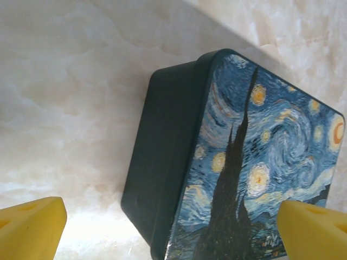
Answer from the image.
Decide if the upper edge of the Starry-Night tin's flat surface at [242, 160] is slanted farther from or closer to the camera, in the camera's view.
Closer to the camera.
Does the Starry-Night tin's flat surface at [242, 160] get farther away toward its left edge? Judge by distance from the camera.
No.
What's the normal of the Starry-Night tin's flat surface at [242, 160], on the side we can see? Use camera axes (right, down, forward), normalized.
[0.52, 0.13, -0.84]
